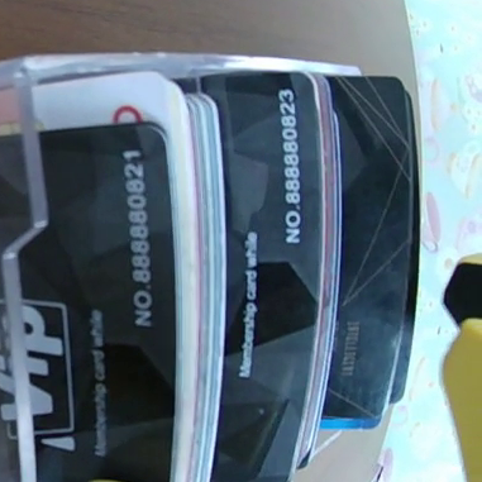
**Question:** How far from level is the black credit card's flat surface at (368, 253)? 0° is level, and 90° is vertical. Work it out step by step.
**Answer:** Normal (right, down, forward): (0.09, 0.18, -0.98)
Up: (0.85, 0.12, -0.52)
Result: 53 deg

